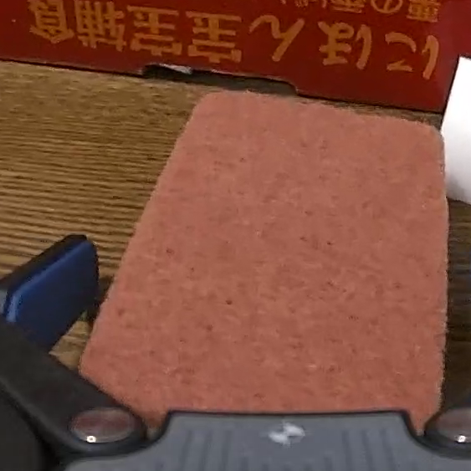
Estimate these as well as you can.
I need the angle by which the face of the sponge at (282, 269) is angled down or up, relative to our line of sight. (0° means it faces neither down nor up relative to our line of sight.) Up by 36°
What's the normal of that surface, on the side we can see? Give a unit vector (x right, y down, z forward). x=-0.02, y=-0.64, z=-0.77
